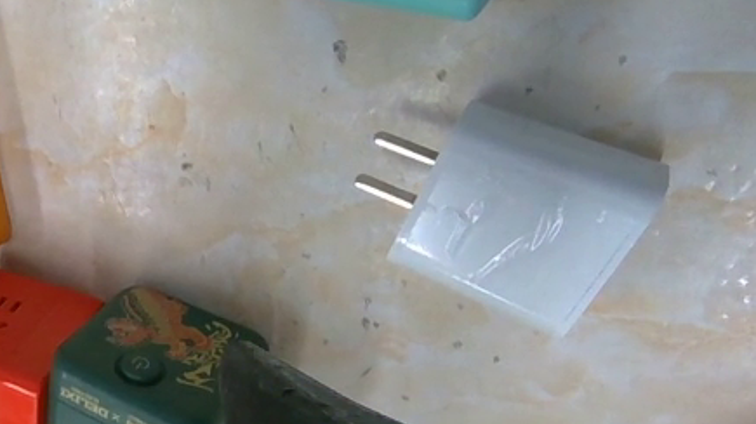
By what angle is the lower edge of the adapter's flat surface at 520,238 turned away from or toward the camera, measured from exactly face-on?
22 degrees away from the camera

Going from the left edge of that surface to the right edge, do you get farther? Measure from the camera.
nope

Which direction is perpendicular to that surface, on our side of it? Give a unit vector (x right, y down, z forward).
x=-0.26, y=0.34, z=-0.90

